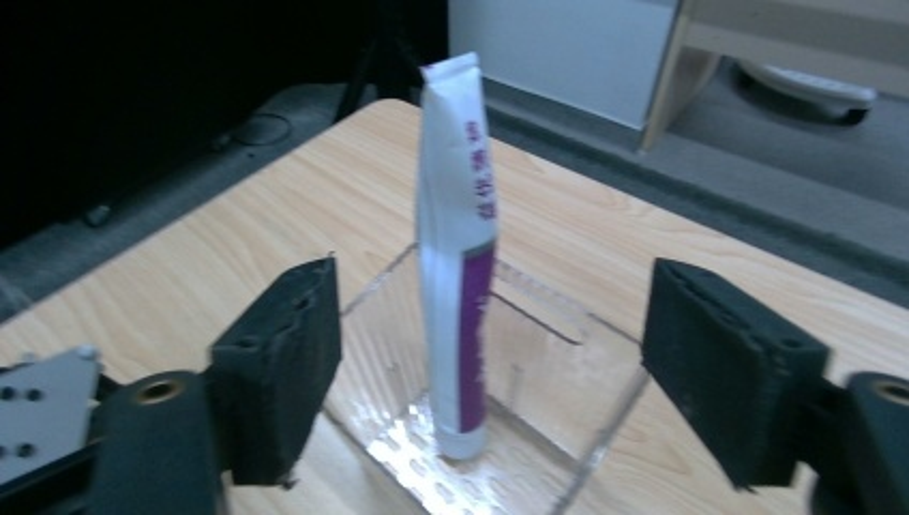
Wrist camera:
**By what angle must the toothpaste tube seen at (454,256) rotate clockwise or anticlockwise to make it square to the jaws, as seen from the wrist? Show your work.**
Ends: lower (457,458); upper (450,55)
Axis, upper to lower (right, down, forward): (0.02, 0.86, 0.51)
Fingers: (-0.01, -0.30, 0.96)
Result: turn it 1 degree clockwise

